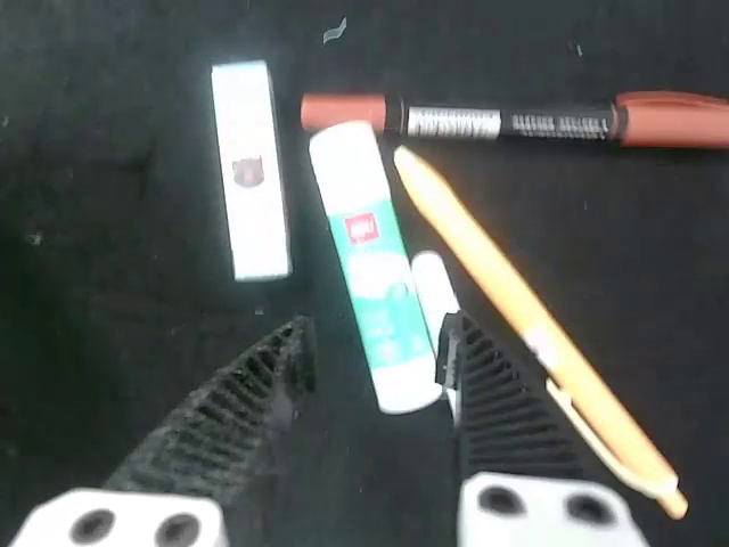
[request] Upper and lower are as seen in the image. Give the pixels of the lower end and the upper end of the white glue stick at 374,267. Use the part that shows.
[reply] 412,410 and 337,125
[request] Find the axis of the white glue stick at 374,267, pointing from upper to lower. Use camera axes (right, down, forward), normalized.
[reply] (0.26, 0.97, 0.01)
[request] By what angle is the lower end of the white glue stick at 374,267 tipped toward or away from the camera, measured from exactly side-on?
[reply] 0°
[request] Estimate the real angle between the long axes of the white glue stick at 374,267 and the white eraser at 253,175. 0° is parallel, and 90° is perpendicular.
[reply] 8°
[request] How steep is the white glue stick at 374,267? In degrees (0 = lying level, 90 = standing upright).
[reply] 3°
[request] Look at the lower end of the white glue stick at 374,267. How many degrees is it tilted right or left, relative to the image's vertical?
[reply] right by 15°
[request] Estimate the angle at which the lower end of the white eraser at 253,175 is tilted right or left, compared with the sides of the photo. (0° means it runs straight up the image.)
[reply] right by 7°
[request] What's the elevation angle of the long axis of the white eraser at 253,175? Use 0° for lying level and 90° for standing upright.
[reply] 3°
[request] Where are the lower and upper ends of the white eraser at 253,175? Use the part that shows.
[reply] 265,279 and 239,61
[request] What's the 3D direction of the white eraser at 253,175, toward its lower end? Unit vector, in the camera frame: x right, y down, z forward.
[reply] (0.12, 0.99, 0.00)
